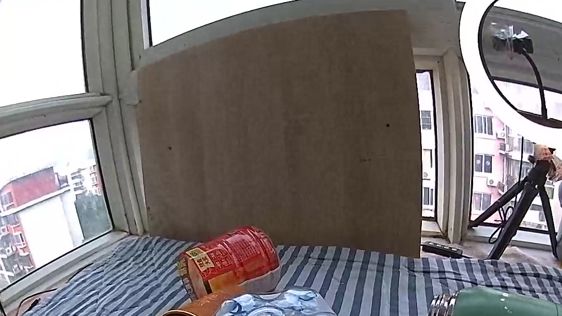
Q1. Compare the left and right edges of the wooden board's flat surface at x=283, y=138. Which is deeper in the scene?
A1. The left edge

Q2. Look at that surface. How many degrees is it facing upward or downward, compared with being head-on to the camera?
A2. Upward by 5 deg

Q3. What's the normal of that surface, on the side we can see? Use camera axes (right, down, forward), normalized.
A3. x=-0.38, y=-0.02, z=-0.92

